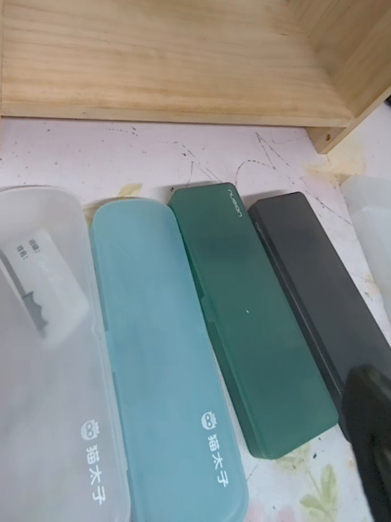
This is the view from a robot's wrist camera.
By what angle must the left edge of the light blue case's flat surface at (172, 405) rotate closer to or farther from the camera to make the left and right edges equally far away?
Turn it farther from the camera by 19 degrees
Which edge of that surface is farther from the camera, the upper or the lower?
Upper
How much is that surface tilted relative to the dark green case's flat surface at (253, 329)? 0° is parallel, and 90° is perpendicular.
3 degrees
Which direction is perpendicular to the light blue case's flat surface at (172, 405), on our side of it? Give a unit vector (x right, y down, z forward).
(0.36, -0.42, -0.83)
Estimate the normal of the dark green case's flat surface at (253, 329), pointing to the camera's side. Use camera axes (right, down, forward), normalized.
(0.40, -0.38, -0.83)
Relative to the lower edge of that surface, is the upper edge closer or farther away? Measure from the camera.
Farther away
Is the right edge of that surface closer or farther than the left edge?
Farther
